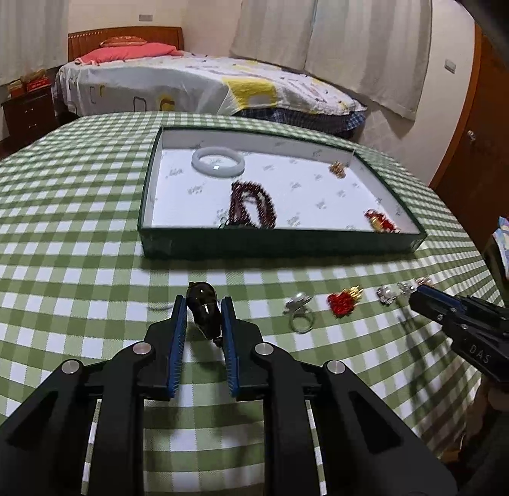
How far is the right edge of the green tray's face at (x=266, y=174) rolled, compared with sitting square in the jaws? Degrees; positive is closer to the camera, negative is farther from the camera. -4
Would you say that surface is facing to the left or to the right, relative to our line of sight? to the right
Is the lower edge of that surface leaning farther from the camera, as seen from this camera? no
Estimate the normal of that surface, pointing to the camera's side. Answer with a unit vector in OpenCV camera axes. x=0.24, y=-0.65, z=-0.72
